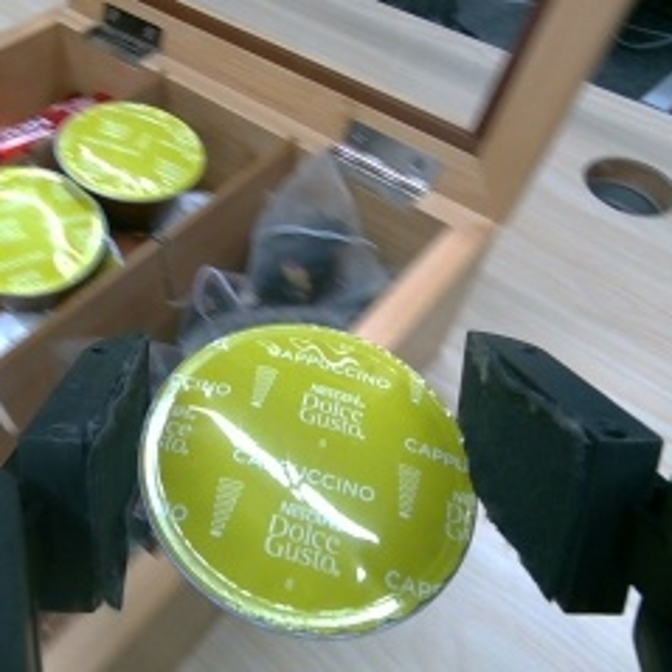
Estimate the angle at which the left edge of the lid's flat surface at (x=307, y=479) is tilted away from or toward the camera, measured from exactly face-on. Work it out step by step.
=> Normal (right, down, forward): (0.19, -0.54, -0.82)
Result: 10 degrees toward the camera
